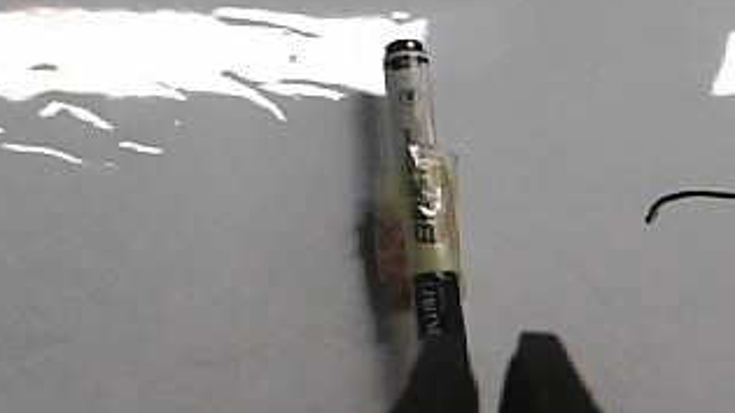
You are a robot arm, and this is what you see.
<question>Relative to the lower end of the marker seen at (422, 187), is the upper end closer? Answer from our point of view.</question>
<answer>No.</answer>
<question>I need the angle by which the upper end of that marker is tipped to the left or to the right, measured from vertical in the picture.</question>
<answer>8° to the left.</answer>
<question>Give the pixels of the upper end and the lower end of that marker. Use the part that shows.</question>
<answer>(401, 40) and (444, 337)</answer>
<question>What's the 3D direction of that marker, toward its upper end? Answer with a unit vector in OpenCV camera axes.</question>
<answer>(-0.12, -0.94, 0.33)</answer>
